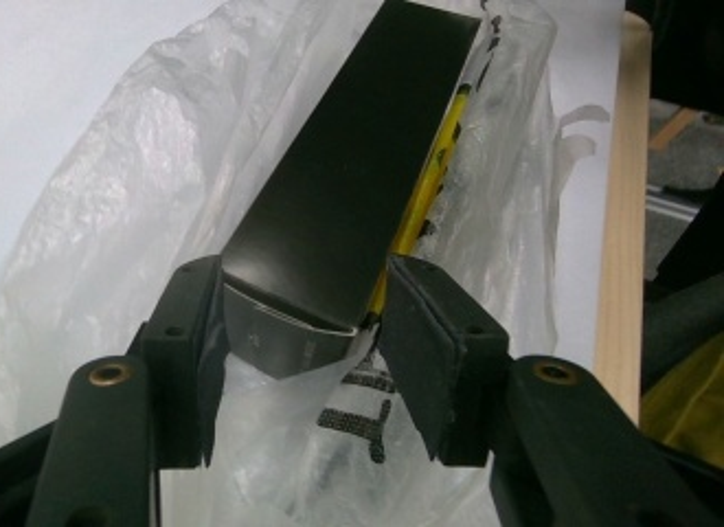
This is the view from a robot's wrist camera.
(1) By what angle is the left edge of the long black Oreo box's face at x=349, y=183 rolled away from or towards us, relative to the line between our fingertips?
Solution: Towards by 2°.
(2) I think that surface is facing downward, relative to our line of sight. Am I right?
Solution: No.
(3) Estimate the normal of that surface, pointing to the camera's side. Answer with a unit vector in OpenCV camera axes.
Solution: [0.21, -0.54, -0.81]
